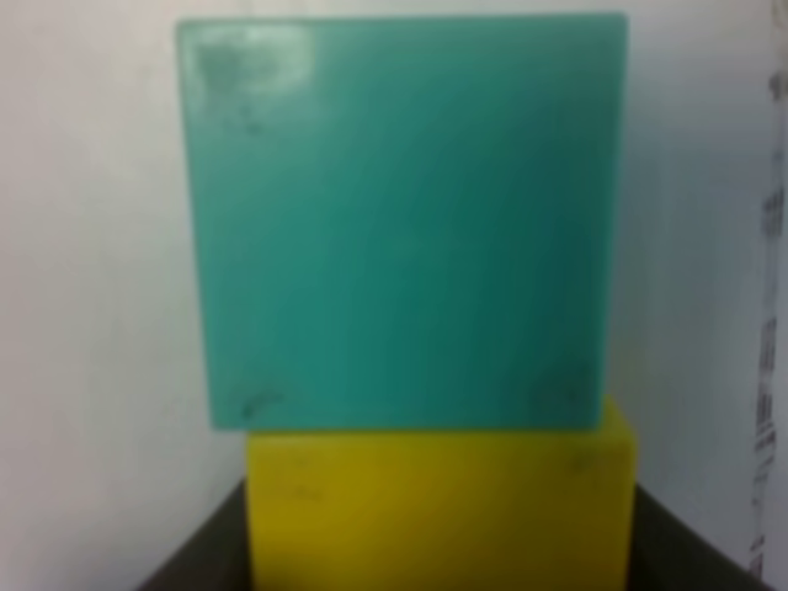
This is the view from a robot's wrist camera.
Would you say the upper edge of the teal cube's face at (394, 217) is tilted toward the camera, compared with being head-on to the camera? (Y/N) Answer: Y
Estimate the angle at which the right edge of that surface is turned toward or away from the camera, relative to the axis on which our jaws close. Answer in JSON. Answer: {"direction": "none", "degrees": 0}
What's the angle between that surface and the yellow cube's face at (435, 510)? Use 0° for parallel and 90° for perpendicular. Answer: 2 degrees
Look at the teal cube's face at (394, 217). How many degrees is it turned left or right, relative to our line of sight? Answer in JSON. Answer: {"direction": "none", "degrees": 0}
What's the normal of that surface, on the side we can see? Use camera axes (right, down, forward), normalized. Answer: [0.01, 0.28, -0.96]
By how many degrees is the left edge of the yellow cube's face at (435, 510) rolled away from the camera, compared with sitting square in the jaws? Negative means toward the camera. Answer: 1
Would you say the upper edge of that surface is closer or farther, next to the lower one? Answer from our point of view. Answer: Closer
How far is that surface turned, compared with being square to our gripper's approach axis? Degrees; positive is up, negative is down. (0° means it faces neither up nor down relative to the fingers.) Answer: 7
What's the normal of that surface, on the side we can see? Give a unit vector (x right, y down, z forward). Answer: [-0.01, 0.26, -0.97]
